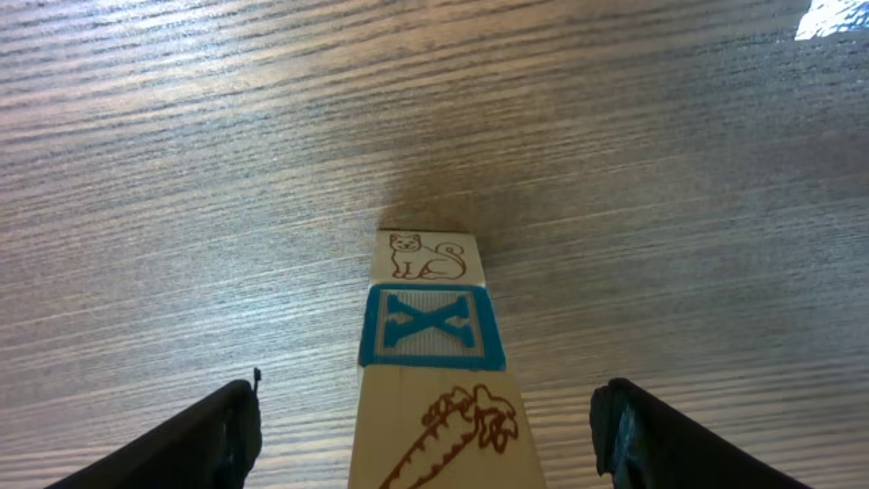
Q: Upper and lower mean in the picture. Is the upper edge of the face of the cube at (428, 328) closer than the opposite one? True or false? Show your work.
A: Normal (right, down, forward): [0.05, -0.84, -0.53]
Result: false
